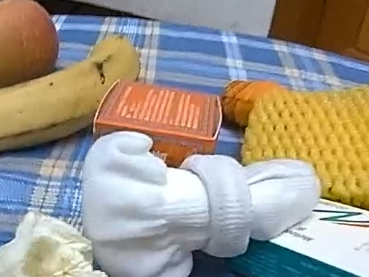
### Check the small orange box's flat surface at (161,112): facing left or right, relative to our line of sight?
right

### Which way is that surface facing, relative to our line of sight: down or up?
up

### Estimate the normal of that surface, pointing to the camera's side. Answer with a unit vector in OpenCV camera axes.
(0.15, -0.84, -0.53)

